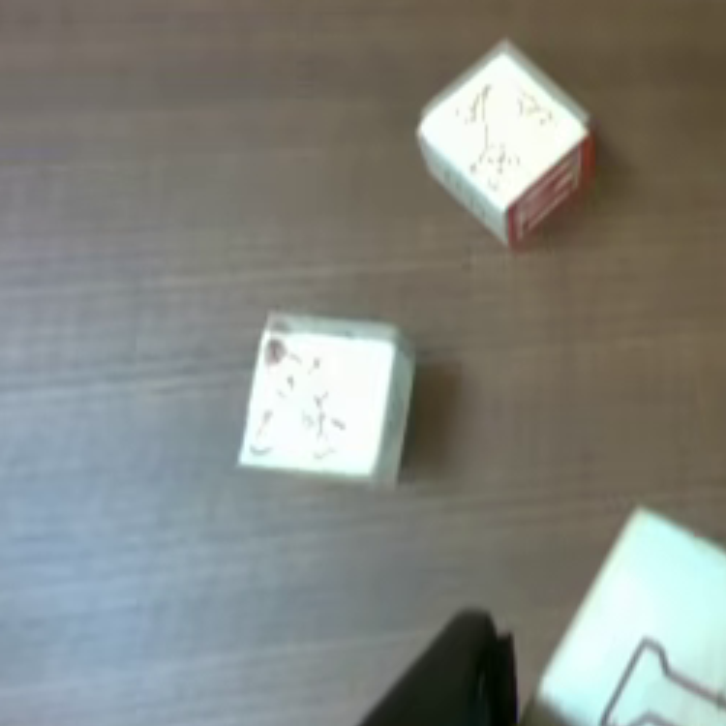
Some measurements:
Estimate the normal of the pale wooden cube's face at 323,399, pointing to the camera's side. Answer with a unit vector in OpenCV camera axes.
x=-0.18, y=-0.18, z=-0.97
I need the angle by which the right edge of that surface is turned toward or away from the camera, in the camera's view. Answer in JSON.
{"direction": "toward", "degrees": 12}
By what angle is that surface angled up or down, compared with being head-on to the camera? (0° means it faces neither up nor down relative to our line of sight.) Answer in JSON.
{"direction": "up", "degrees": 9}
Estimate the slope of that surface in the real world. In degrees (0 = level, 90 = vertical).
2°
